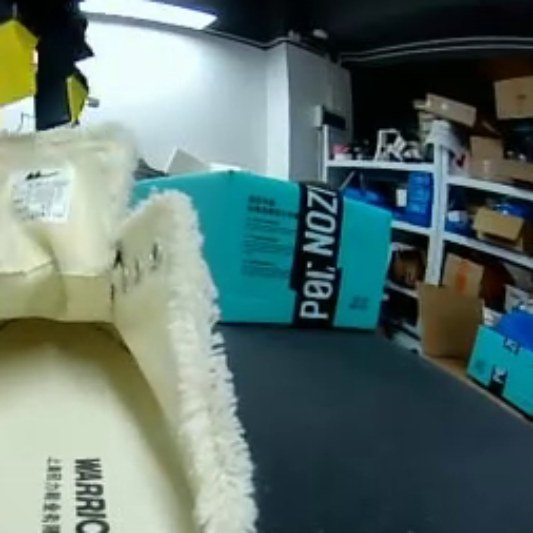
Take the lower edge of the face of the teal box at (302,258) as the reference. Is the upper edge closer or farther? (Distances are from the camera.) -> Closer
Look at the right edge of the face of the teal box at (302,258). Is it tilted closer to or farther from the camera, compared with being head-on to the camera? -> Farther
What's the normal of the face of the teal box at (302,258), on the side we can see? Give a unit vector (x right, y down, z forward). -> (0.53, 0.17, -0.83)
